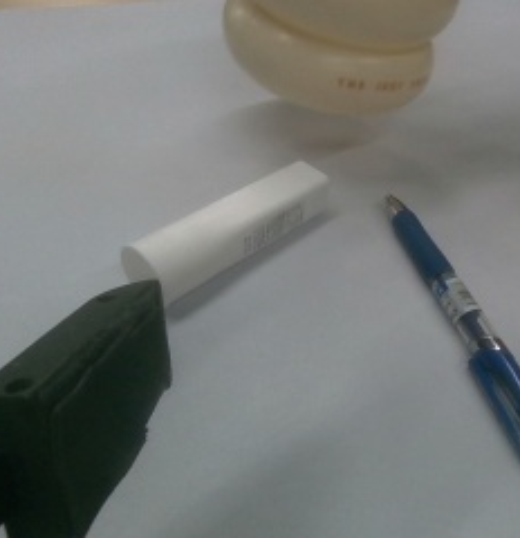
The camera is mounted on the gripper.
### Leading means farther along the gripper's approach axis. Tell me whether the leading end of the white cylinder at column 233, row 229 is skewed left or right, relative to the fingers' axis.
Right

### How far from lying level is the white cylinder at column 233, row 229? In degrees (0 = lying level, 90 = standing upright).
4°

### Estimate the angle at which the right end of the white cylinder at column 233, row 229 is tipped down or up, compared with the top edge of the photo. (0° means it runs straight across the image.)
28° up

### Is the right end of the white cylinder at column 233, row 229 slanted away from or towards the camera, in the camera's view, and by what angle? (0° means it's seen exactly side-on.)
35° away

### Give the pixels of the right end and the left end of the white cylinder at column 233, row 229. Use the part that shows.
column 328, row 179 and column 131, row 282

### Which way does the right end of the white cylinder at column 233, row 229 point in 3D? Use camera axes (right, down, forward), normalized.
[0.71, -0.45, 0.55]

